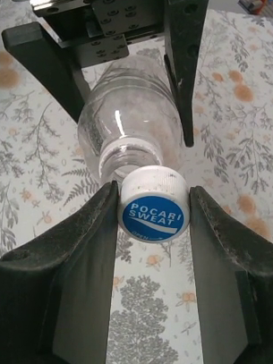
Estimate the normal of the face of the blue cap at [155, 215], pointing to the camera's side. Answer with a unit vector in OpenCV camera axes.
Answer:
x=-0.07, y=0.59, z=-0.81
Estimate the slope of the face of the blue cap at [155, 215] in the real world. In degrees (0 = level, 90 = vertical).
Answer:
63 degrees
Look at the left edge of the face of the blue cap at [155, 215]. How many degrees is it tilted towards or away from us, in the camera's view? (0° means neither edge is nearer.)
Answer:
away by 2 degrees
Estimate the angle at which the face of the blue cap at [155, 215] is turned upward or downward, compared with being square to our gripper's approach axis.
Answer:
up by 19 degrees
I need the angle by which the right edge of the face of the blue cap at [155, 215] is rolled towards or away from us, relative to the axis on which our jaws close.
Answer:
towards by 1 degree
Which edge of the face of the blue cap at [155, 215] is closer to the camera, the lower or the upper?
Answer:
upper
